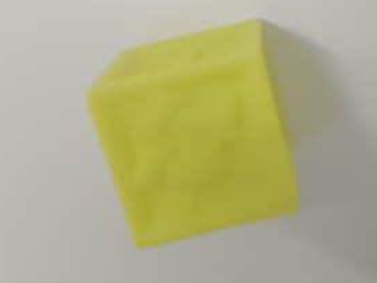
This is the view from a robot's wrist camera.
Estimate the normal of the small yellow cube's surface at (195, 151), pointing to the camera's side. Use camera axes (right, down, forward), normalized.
[-0.10, 0.31, -0.95]

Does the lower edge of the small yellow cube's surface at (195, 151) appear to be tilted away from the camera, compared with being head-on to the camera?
Yes.

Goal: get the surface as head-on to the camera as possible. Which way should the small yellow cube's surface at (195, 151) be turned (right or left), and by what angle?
Turn it right by 6°.

